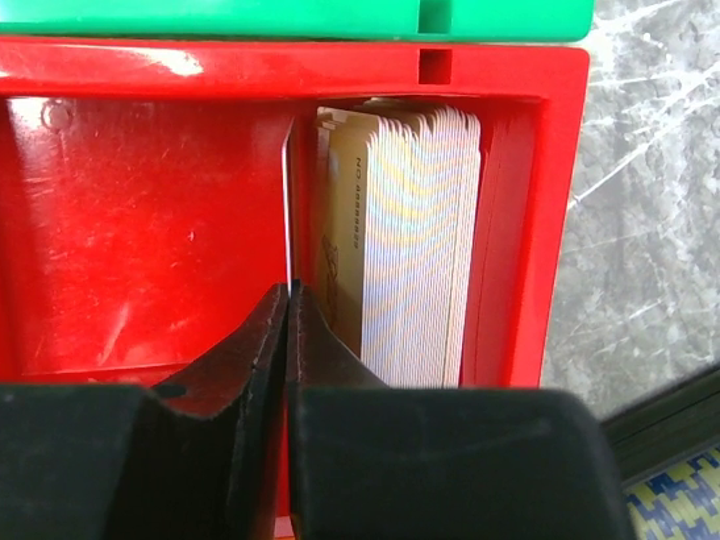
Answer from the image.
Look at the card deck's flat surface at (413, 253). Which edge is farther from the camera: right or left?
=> right
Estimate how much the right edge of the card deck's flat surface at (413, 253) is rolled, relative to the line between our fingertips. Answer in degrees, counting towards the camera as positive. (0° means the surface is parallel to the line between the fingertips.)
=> -9
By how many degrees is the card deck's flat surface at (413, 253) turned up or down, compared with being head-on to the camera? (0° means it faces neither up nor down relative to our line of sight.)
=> 19 degrees down
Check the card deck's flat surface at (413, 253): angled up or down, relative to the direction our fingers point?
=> up
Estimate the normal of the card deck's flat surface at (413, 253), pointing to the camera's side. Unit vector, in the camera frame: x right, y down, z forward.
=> (0.24, 0.34, -0.91)
